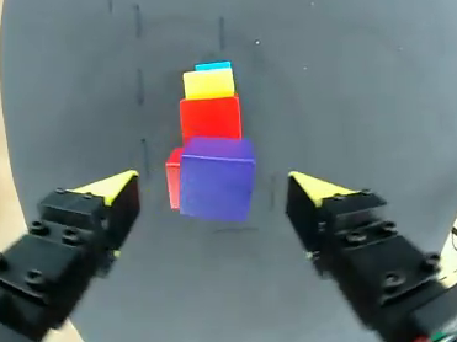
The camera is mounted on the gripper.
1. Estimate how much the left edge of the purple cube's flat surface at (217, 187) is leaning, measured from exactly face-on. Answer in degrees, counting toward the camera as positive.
-4
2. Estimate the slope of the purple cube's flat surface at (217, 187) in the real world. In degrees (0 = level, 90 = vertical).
8 degrees
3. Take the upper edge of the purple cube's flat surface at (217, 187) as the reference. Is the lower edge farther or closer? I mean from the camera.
farther
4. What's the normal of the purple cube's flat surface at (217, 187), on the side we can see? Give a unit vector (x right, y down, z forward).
(-0.02, 0.50, -0.86)
